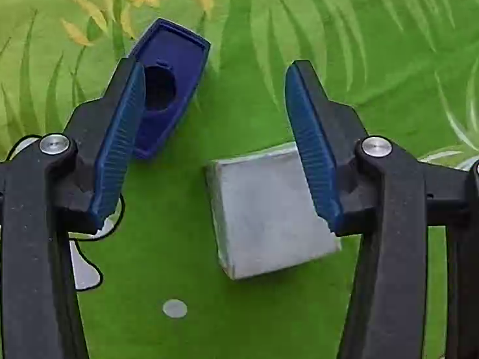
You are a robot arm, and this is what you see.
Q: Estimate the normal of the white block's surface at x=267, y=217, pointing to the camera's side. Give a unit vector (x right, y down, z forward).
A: [0.16, 0.09, -0.98]
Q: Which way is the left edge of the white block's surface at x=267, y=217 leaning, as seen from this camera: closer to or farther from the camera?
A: Closer.
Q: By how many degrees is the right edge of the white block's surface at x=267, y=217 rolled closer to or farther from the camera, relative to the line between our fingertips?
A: 4 deg farther.
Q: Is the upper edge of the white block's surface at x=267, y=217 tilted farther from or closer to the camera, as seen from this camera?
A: Closer.
